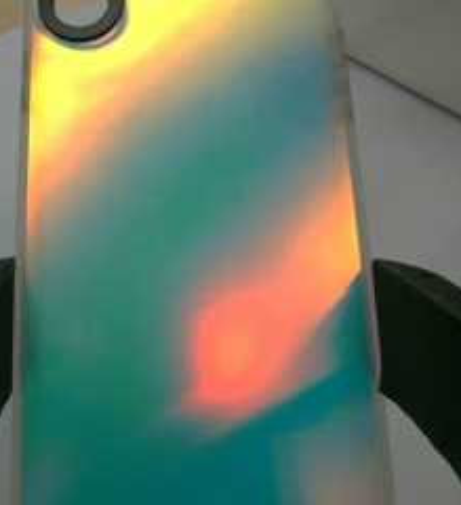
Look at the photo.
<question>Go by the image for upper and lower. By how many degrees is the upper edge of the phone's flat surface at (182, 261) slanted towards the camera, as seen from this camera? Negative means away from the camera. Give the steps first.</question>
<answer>Normal (right, down, forward): [0.20, -0.18, -0.96]
Result: -9</answer>
